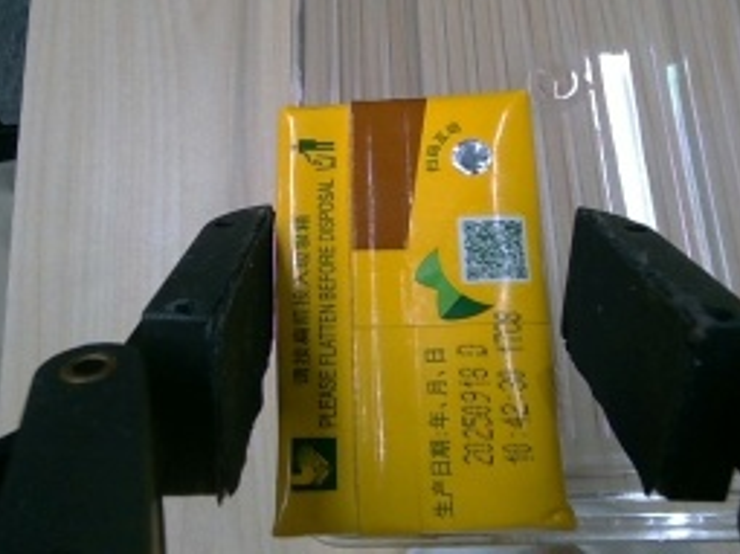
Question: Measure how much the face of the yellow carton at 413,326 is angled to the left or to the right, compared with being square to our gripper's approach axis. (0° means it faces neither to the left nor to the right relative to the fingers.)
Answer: To the left by 7°.

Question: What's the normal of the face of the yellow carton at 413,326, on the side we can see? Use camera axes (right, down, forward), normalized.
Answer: x=-0.07, y=-0.17, z=-0.98

